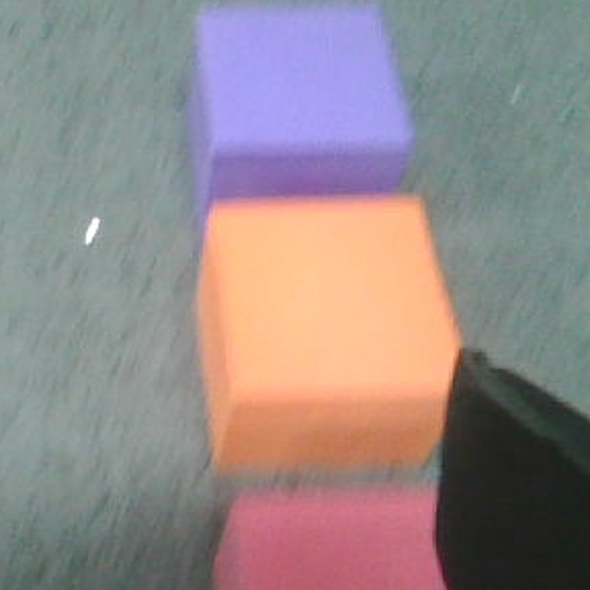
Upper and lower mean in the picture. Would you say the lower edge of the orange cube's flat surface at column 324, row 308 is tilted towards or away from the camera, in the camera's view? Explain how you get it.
Normal (right, down, forward): x=0.14, y=-0.50, z=-0.85
Result: Towards

